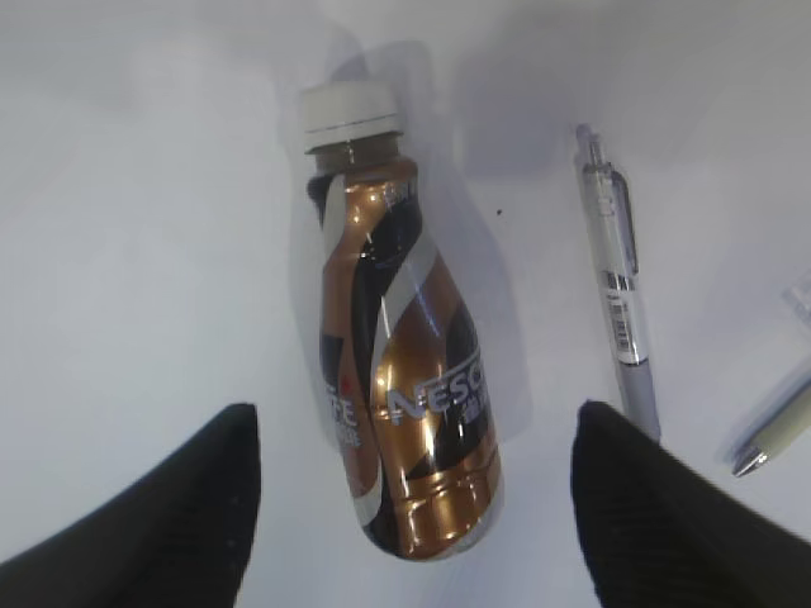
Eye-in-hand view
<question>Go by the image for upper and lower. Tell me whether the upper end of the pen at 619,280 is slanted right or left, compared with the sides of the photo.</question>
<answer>left</answer>
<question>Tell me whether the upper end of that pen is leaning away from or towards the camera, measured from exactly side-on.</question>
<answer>towards</answer>
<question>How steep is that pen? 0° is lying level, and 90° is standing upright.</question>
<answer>1°</answer>
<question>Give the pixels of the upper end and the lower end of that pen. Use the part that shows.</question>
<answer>593,123 and 647,440</answer>
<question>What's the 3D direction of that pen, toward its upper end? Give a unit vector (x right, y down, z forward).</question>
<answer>[-0.25, -0.91, -0.31]</answer>
